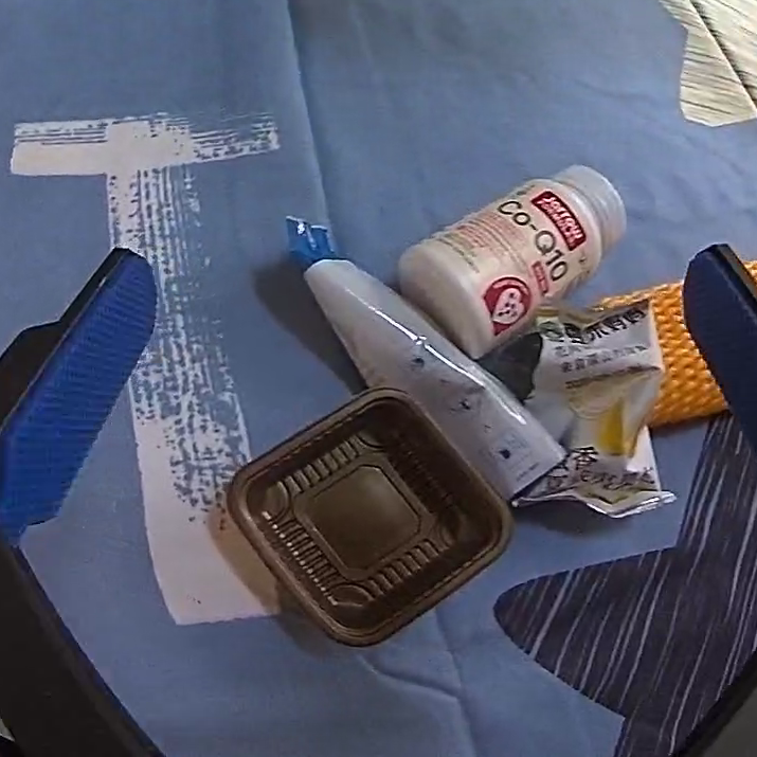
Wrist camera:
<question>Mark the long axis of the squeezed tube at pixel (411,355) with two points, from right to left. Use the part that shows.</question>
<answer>(546,476) and (281,225)</answer>
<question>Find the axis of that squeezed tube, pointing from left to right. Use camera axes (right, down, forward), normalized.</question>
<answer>[0.70, 0.71, -0.06]</answer>
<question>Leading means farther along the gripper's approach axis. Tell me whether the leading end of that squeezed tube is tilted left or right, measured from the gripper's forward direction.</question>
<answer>left</answer>
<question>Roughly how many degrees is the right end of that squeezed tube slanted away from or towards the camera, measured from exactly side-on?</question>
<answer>towards the camera by 3 deg</answer>
